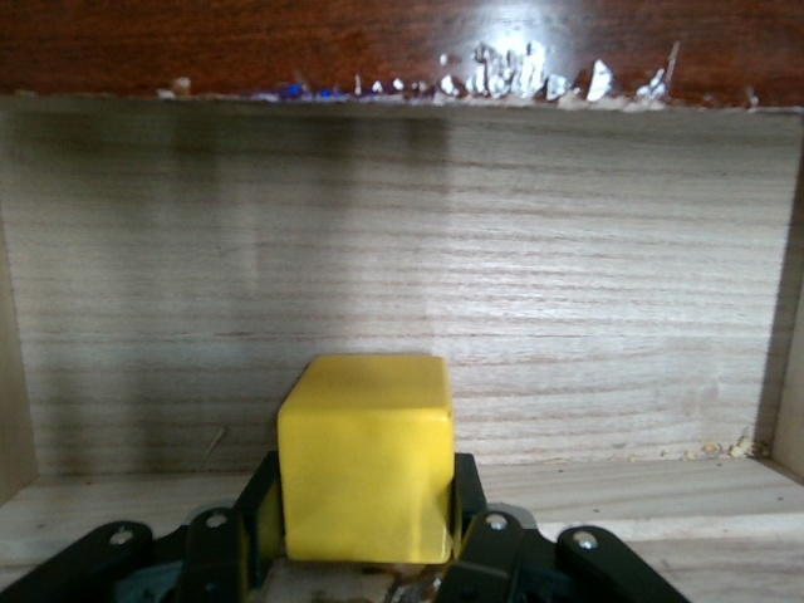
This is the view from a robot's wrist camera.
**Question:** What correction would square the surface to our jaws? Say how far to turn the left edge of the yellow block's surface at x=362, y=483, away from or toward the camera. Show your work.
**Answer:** Normal (right, down, forward): [-0.01, 0.15, -0.99]
Line between the fingertips: [1.00, -0.01, 0.00]
Result: Turn it toward the camera by 1 degree.

